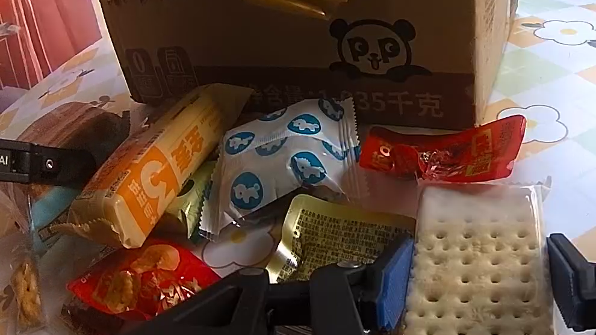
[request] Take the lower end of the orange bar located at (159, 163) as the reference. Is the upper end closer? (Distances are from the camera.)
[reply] No
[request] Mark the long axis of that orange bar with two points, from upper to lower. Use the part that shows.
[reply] (241, 79) and (86, 253)
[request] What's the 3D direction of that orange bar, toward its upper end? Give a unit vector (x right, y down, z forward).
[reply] (0.40, -0.61, 0.69)
